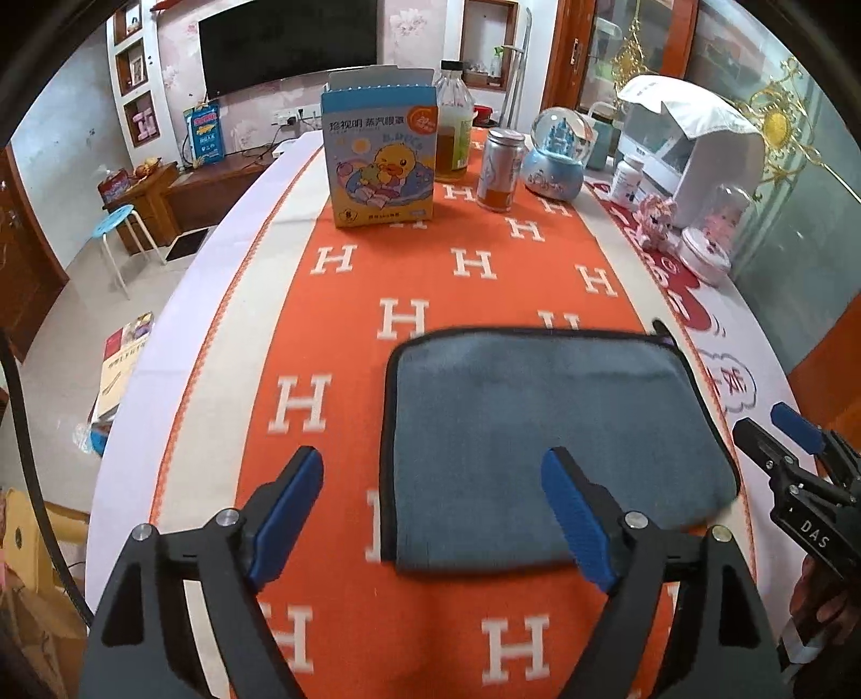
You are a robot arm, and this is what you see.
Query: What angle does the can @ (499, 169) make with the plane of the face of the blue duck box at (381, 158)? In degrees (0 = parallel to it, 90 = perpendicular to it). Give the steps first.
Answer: Ends: lower (492, 210); upper (506, 128)
Axis, upper to lower (right, down, forward): x=-0.06, y=0.65, z=0.76
Other normal: x=0.21, y=0.78, z=-0.59
Result: 2°
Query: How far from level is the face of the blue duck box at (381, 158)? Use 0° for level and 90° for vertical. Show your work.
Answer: Normal (right, down, forward): x=0.21, y=0.78, z=-0.59
Up: x=0.05, y=-0.60, z=-0.80
Result: 89°
